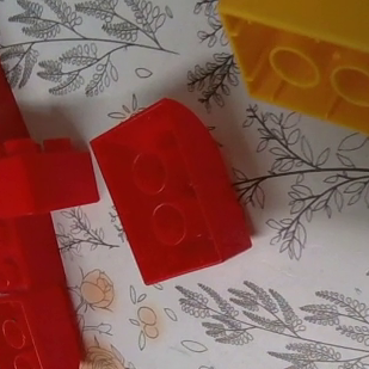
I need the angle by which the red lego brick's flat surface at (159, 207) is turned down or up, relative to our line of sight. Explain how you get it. Normal (right, down, forward): x=-0.50, y=0.06, z=-0.86
Result: 7° down.
